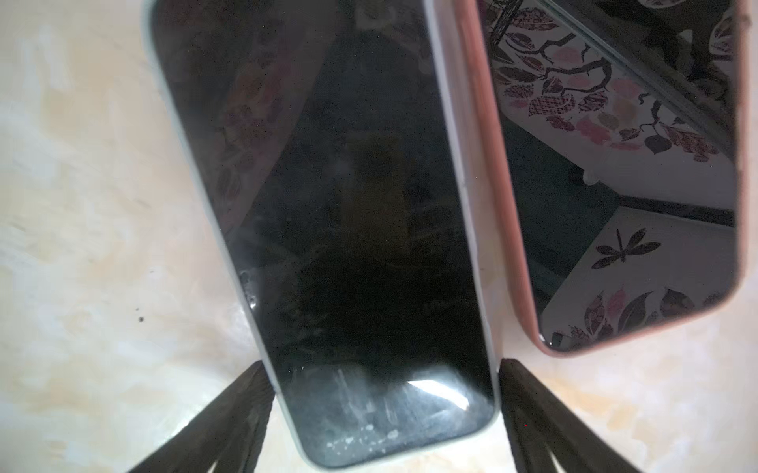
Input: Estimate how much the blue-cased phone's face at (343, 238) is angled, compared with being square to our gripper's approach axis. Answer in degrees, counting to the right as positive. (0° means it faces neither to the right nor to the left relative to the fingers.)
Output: 3
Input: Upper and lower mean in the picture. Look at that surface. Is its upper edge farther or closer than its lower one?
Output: Closer
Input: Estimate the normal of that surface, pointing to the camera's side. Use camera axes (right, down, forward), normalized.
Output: [0.03, 0.25, -0.97]
